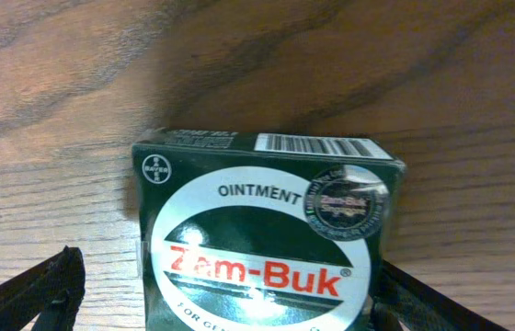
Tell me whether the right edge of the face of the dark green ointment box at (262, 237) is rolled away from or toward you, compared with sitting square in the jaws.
toward me

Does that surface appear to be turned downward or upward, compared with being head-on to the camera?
downward

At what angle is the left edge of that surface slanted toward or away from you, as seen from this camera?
5° away from me

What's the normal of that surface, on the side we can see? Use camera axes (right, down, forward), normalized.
(-0.08, 0.21, -0.98)

